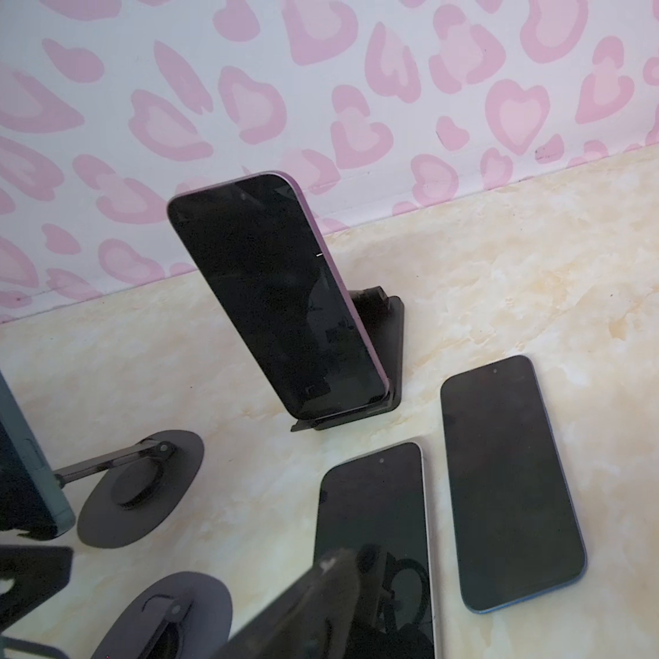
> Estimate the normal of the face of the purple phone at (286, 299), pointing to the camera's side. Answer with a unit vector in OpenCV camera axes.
x=-0.31, y=0.44, z=-0.85
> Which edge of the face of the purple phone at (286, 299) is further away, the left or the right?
The left edge.
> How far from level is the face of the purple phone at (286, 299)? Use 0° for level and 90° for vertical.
69 degrees.
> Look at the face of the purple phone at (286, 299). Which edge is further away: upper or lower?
The lower edge.
